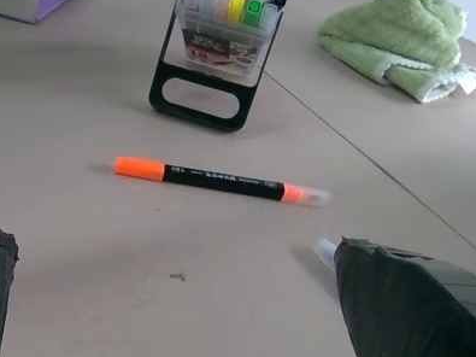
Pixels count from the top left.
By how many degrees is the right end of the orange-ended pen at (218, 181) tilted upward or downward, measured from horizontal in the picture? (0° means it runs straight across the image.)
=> 10 degrees down
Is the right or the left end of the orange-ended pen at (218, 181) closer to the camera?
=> left
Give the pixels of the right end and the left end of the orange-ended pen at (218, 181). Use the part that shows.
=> (329, 200) and (115, 163)
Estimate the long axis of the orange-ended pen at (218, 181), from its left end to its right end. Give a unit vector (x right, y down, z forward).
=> x=0.95, y=0.17, z=0.27
